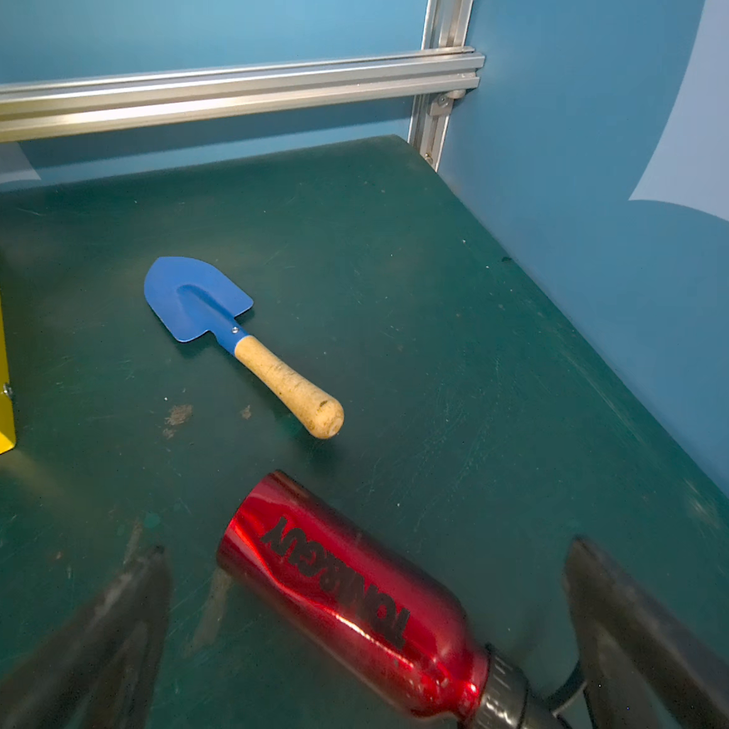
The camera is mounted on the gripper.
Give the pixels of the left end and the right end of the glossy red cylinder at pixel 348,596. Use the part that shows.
238,508 and 480,701
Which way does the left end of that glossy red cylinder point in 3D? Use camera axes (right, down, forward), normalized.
x=-0.85, y=-0.49, z=0.21
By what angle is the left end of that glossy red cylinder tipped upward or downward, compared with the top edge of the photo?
Upward by 39°
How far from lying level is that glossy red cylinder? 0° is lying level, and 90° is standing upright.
3°
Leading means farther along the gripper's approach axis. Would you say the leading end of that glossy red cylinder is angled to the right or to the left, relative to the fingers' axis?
To the left
